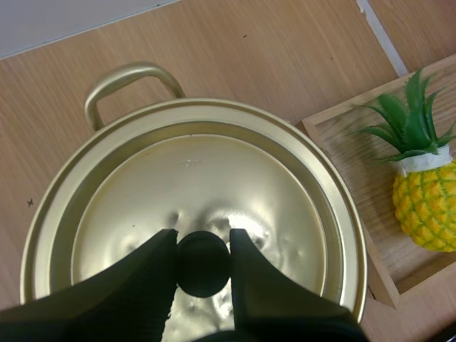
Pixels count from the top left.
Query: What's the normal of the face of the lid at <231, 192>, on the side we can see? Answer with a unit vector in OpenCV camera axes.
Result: x=0.07, y=-0.12, z=-0.99
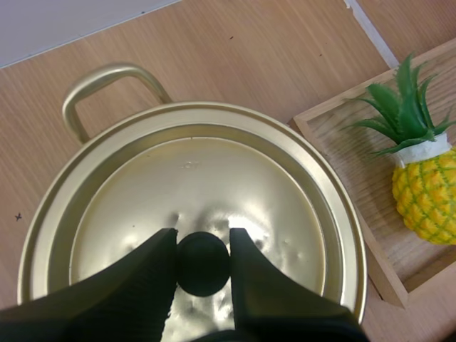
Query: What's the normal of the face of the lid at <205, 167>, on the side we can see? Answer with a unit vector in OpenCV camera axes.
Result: x=0.07, y=-0.25, z=-0.97
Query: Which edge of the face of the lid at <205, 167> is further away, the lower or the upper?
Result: upper
